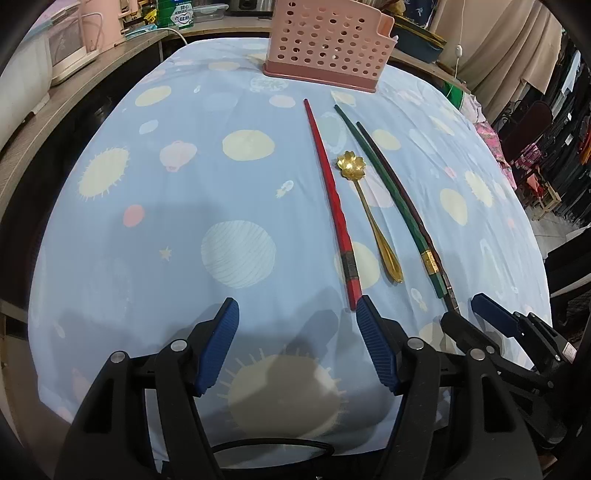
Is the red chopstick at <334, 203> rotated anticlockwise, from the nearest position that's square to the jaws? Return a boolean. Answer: true
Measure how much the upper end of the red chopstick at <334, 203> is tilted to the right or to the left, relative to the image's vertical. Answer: left by 14 degrees
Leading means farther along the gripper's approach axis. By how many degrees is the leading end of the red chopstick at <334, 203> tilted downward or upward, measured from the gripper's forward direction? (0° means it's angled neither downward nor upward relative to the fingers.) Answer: up by 48 degrees
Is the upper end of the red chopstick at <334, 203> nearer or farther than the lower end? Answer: farther
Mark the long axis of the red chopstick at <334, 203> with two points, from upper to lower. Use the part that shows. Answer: <305, 99> and <357, 309>
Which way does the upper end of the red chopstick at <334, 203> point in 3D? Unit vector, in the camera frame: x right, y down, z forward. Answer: (-0.11, -0.89, 0.44)
